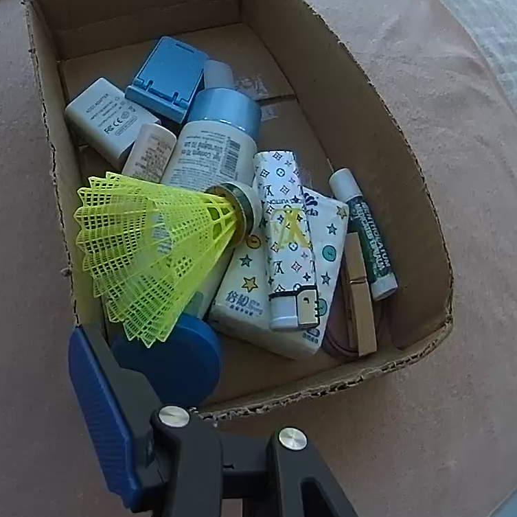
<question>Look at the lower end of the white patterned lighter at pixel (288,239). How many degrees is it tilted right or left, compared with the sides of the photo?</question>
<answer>Right by 6°</answer>
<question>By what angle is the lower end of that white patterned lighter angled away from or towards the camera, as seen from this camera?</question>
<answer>Towards by 23°</answer>
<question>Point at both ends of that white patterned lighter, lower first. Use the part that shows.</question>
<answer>(293,330) and (274,149)</answer>
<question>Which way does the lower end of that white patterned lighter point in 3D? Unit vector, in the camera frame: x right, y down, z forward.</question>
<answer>[0.07, 0.94, -0.34]</answer>
